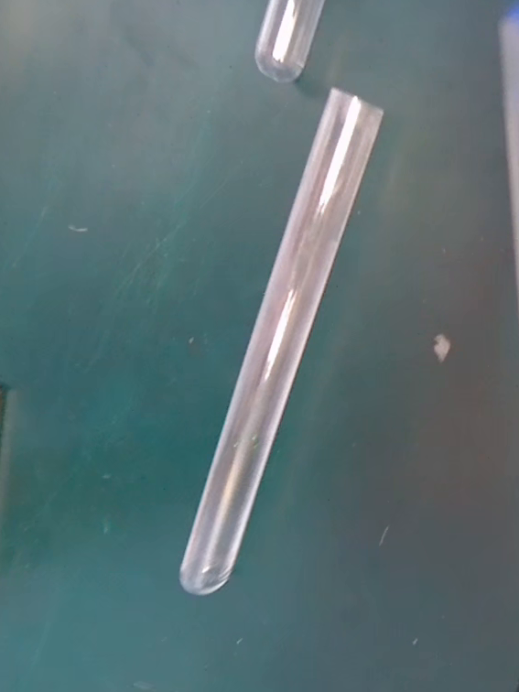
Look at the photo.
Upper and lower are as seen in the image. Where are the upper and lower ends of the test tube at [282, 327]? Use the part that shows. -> [357, 97] and [197, 593]
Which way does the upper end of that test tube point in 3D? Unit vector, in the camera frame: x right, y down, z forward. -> (0.26, -0.91, -0.31)
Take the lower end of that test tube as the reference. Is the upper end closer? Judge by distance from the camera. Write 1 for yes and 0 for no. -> 1
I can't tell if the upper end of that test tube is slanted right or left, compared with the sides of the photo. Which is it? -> right
